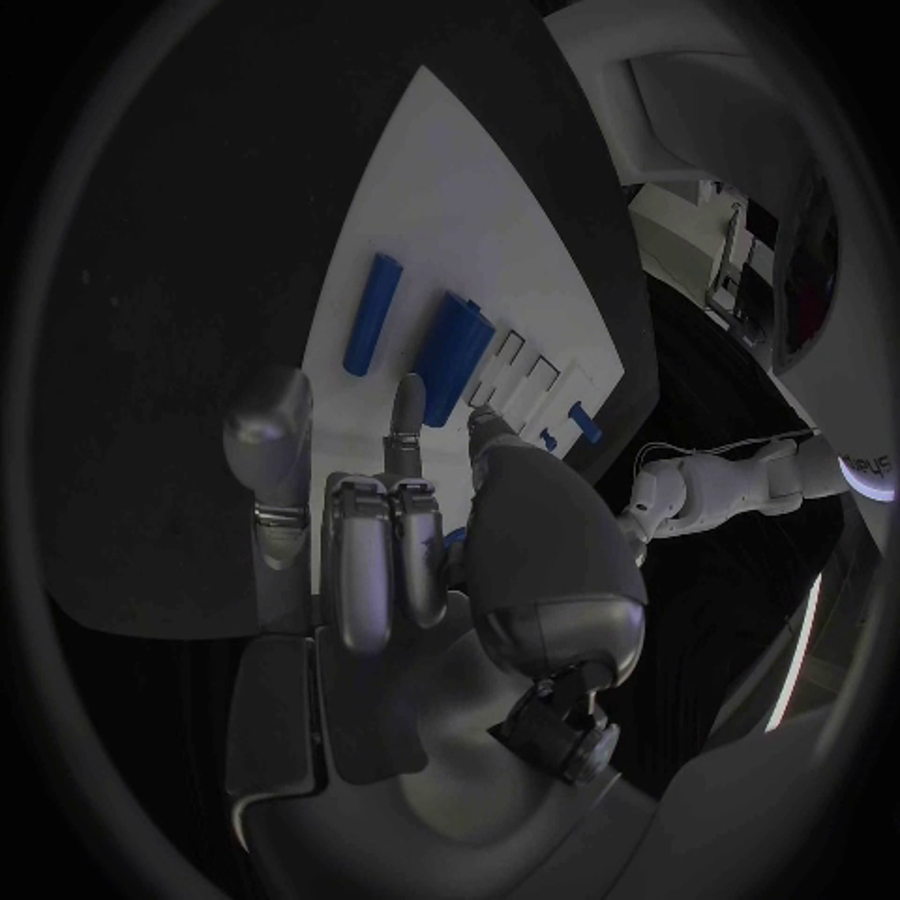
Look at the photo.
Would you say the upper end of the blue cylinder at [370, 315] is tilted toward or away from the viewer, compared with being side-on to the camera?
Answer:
toward the viewer
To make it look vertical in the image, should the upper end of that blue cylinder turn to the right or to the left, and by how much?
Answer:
turn it to the left by 19 deg
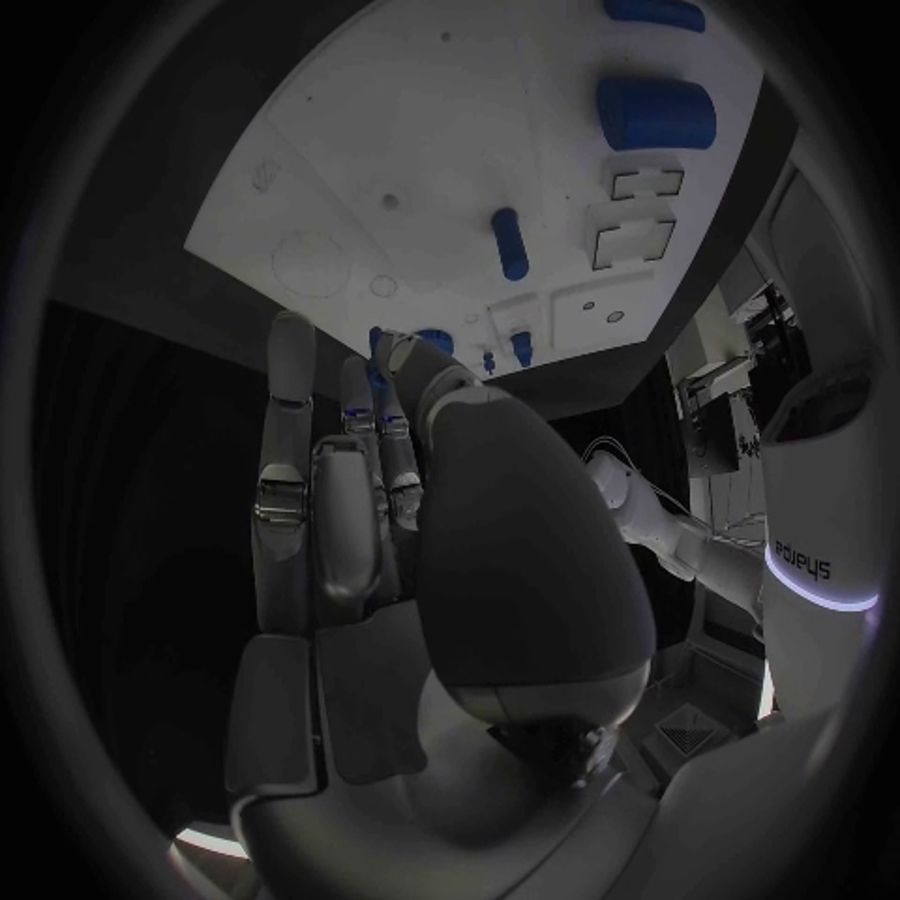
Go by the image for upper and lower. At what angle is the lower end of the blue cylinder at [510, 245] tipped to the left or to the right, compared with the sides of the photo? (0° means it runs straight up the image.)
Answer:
to the right by 14 deg
